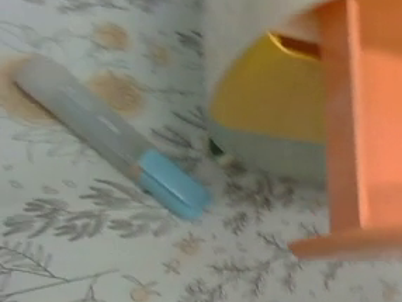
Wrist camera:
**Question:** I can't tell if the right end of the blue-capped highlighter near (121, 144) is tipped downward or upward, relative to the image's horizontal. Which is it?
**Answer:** Down

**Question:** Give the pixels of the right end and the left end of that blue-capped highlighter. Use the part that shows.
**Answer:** (203, 210) and (23, 64)

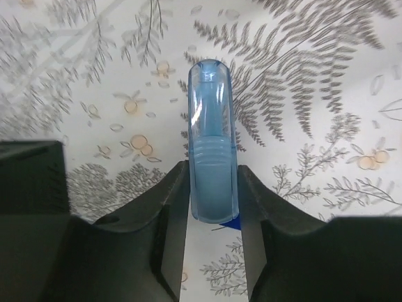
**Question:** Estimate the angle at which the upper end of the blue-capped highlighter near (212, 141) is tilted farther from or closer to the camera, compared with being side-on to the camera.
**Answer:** Closer by 11°

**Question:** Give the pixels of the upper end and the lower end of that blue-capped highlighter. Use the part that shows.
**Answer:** (209, 59) and (215, 223)

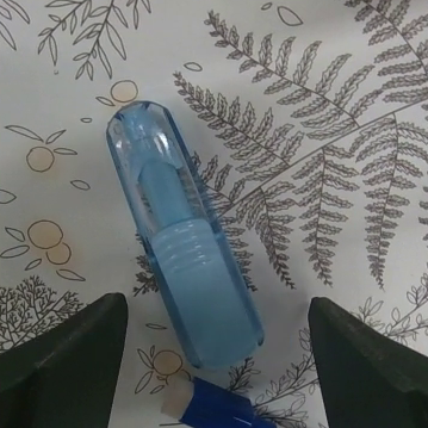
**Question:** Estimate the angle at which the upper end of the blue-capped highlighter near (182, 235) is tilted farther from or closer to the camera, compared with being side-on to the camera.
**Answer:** Closer by 9°

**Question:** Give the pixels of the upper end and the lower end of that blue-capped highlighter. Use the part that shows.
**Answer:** (128, 104) and (235, 363)

